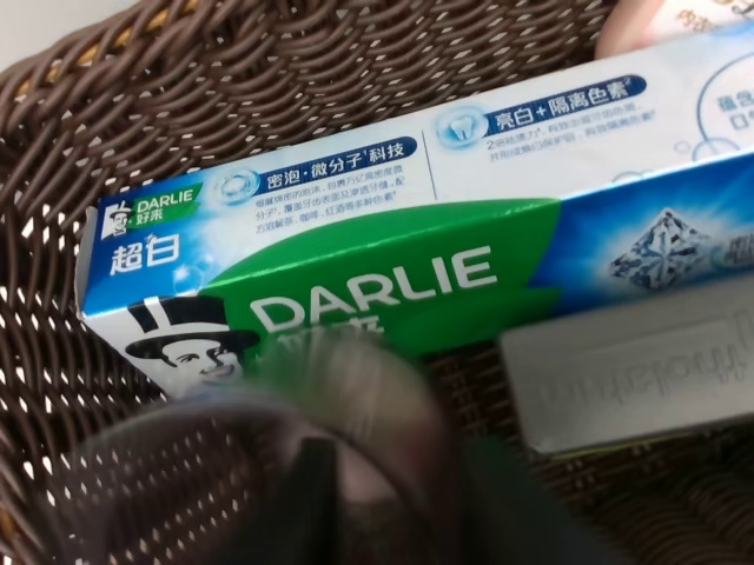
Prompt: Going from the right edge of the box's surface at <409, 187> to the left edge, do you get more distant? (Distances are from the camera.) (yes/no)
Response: yes

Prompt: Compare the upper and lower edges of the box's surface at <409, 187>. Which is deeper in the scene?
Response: upper

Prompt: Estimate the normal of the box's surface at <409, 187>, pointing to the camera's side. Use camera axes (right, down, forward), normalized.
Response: x=-0.22, y=-0.48, z=-0.85

